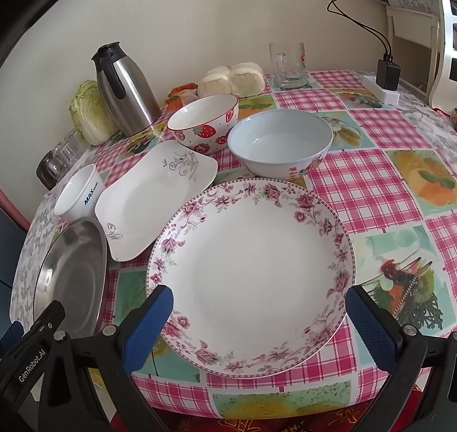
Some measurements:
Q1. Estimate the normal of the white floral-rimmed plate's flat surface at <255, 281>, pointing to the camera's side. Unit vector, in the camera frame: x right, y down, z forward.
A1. x=-0.30, y=-0.57, z=-0.77

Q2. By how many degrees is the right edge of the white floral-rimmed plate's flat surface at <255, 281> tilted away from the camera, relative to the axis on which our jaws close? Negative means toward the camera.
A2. -11

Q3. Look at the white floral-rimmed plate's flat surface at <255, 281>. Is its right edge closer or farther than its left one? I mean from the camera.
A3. Closer.

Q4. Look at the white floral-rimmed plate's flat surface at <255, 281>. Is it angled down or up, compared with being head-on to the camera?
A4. Up.

